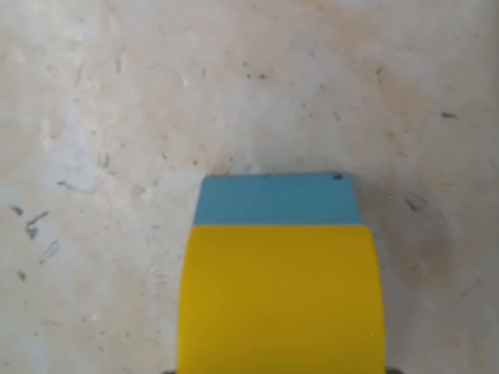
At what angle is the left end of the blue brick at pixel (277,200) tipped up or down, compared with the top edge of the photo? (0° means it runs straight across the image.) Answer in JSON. {"direction": "down", "degrees": 1}
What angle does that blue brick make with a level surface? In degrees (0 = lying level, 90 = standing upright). 1 degree
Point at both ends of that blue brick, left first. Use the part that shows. (193,201) and (361,199)
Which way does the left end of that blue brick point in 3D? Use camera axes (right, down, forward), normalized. (-1.00, 0.00, 0.04)
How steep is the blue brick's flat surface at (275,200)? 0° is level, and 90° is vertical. 88 degrees
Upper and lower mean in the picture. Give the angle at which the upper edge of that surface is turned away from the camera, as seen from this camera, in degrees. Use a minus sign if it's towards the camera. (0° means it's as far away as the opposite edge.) 60
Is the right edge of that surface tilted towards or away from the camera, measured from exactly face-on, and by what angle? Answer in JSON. {"direction": "none", "degrees": 0}
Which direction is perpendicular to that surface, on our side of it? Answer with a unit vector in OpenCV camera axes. (-0.02, -0.88, -0.48)
